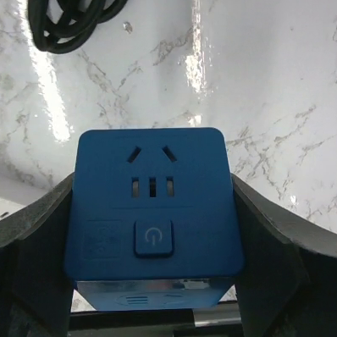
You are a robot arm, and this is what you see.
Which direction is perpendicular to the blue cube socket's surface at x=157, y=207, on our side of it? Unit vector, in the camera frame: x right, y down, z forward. [0.06, -0.41, -0.91]
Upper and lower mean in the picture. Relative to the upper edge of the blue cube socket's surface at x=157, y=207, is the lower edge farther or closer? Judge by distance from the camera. Closer.
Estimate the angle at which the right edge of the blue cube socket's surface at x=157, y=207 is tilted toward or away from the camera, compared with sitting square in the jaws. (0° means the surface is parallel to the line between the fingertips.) Away by 2 degrees.
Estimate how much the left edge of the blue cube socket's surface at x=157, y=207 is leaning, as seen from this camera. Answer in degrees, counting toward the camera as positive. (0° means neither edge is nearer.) 2
